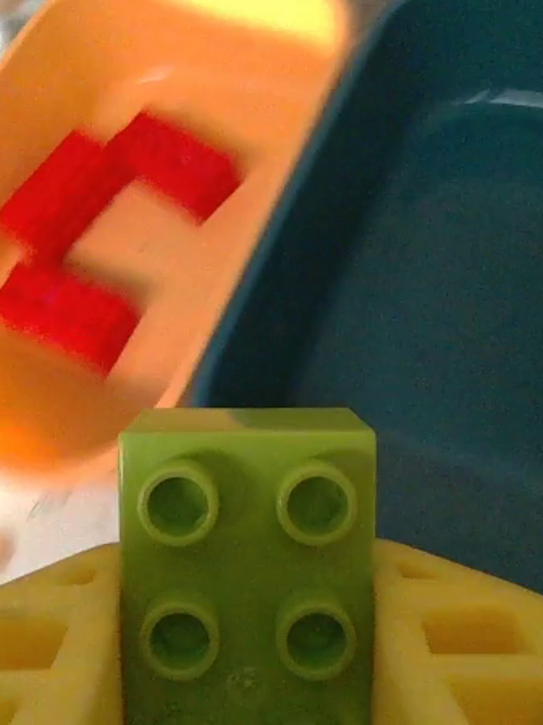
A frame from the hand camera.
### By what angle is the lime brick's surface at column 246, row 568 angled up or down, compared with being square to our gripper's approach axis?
23° up

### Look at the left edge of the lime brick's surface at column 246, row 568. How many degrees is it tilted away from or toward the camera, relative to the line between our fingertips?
1° away

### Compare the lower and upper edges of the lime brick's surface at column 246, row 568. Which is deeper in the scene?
Lower

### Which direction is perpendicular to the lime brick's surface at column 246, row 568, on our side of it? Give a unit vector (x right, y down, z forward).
[0.03, 0.07, -1.00]

